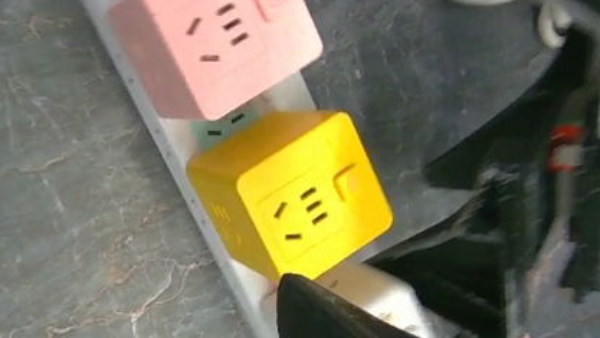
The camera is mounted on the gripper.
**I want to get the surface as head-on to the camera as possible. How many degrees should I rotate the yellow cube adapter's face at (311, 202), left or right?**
Turn it 31° left

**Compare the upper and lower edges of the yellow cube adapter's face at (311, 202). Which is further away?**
Lower

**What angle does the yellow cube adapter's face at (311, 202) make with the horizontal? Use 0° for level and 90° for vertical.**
2°

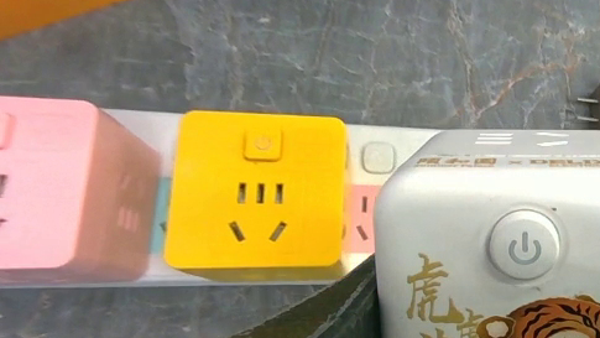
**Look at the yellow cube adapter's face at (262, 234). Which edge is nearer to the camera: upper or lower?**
Lower

